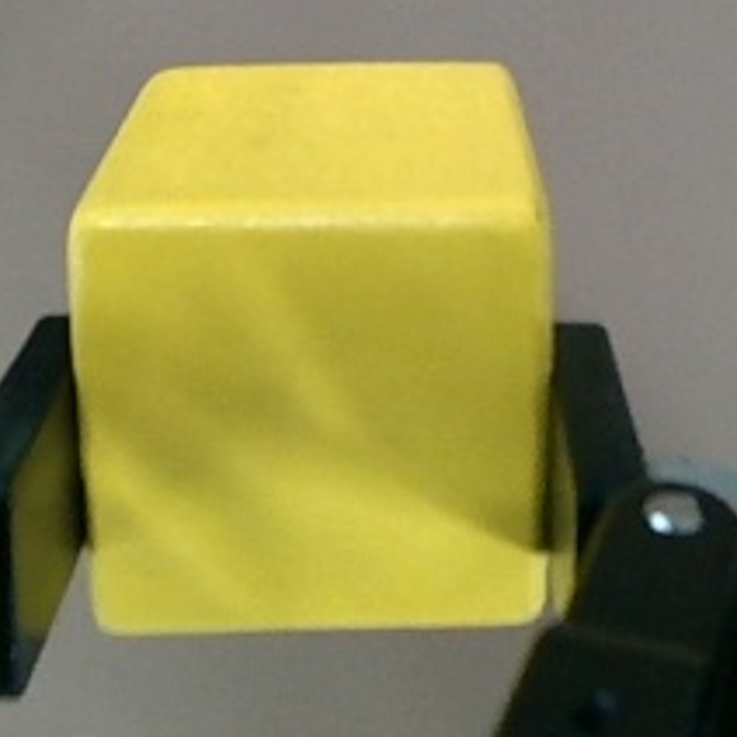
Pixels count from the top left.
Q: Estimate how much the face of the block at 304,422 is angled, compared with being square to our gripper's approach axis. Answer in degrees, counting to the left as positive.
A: 0
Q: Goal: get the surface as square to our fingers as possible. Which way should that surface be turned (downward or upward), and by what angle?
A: 0 degrees.
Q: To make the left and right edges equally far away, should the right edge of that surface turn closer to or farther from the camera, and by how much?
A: Turn it farther from the camera by 4 degrees.
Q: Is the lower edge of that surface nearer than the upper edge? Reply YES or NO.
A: NO
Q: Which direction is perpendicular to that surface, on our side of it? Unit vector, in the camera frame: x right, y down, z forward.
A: x=-0.02, y=0.42, z=-0.91
